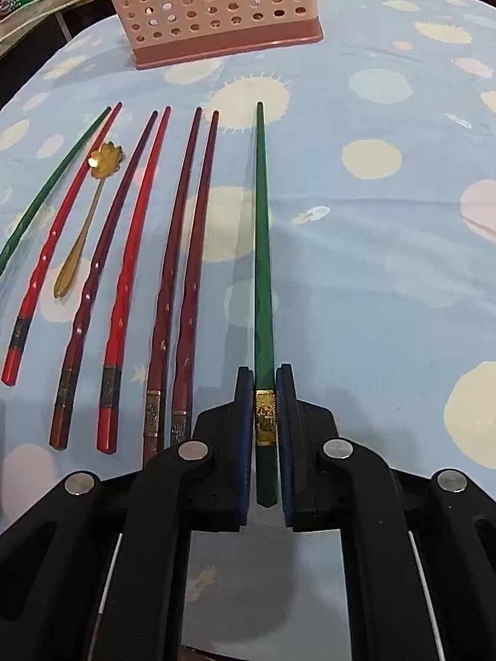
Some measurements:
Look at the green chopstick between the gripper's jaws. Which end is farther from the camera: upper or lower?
the upper end
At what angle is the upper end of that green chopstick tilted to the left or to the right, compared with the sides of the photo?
to the left by 1°
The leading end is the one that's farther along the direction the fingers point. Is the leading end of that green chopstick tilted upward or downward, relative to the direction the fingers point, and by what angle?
upward by 38°
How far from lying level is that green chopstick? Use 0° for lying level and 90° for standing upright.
9°
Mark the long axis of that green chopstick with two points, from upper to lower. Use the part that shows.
(259, 102) and (267, 507)
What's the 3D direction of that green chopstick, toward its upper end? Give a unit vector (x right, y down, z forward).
x=0.01, y=-0.86, z=0.51
